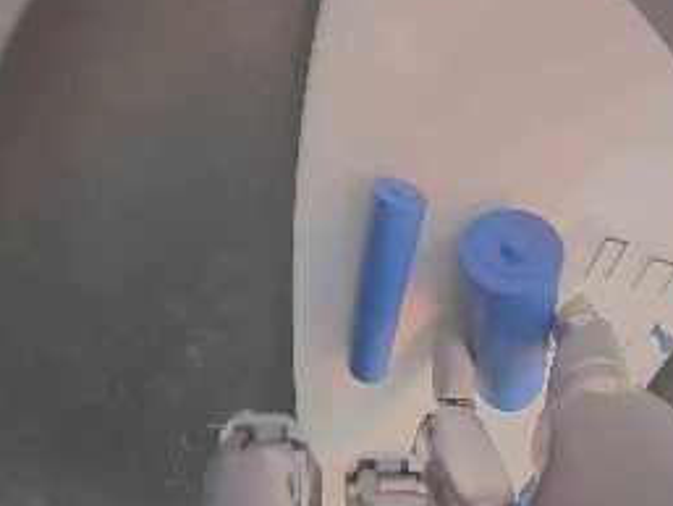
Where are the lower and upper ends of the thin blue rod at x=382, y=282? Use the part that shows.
x=368, y=383 and x=402, y=180
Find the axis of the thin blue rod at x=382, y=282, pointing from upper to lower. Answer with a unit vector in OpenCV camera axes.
x=-0.10, y=0.87, z=0.49
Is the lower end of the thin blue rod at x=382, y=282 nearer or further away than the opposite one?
Further away
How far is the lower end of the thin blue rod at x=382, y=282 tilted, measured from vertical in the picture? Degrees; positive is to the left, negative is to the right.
9
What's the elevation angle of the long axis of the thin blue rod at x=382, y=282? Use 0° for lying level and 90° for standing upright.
1 degree
